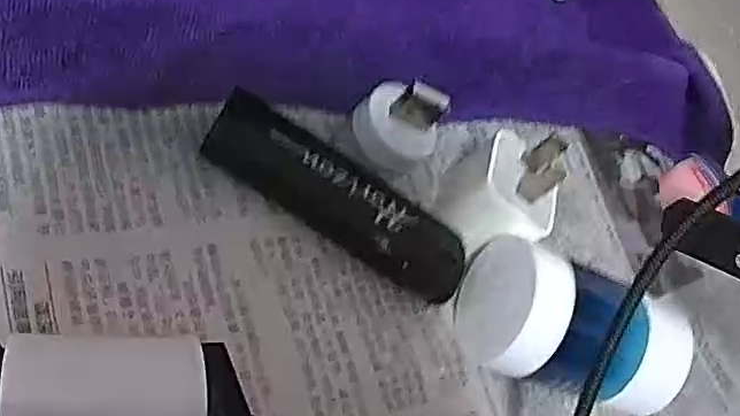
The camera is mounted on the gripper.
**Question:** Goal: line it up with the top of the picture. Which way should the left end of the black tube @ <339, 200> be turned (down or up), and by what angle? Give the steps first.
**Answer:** Ends: left <212, 121>; right <463, 282>
Result: Turn it down by 33°

